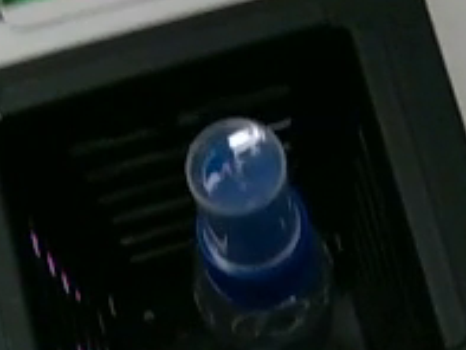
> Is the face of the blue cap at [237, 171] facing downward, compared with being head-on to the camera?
no
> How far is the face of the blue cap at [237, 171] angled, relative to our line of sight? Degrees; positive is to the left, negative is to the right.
3
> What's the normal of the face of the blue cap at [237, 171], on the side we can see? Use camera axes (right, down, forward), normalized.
[-0.05, -0.33, -0.94]
